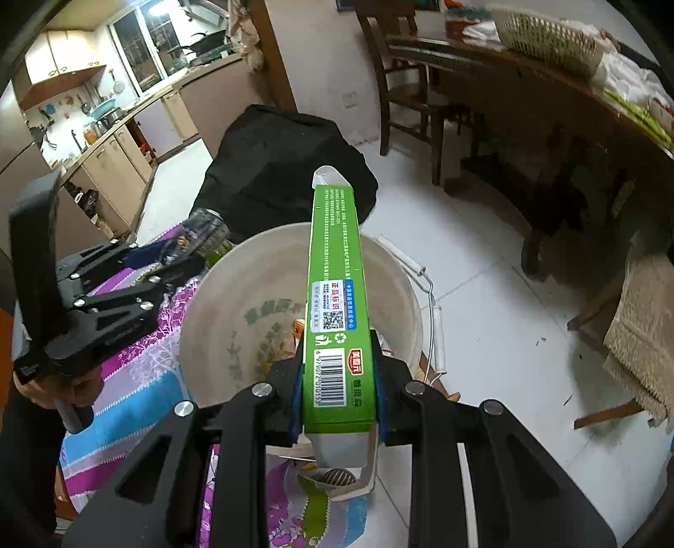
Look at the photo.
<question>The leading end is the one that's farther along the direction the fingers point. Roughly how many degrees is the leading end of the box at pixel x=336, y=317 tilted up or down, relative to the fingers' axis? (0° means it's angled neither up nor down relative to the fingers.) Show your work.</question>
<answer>Ends: upper x=334, y=166; lower x=339, y=467
Axis, lower to upper (right, down, forward): x=-0.01, y=-0.77, z=0.64
Fingers: x=0.01, y=-0.23, z=0.97
Result: up by 37 deg</answer>
